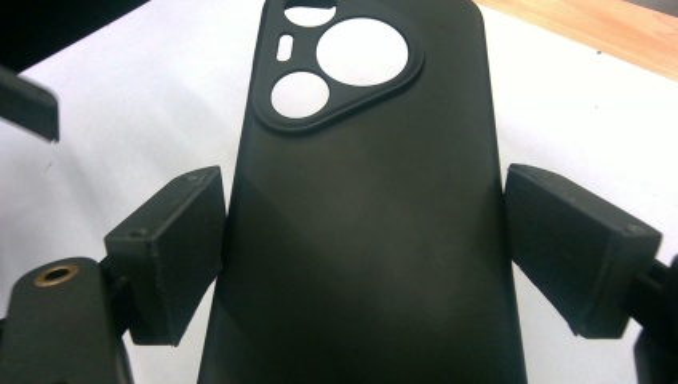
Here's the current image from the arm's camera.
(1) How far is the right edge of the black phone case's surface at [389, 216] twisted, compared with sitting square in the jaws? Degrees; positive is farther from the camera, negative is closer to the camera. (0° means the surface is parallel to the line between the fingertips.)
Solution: -3
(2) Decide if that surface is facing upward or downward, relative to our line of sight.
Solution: up
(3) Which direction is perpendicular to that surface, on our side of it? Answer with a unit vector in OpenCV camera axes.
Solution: (-0.04, -0.41, -0.91)
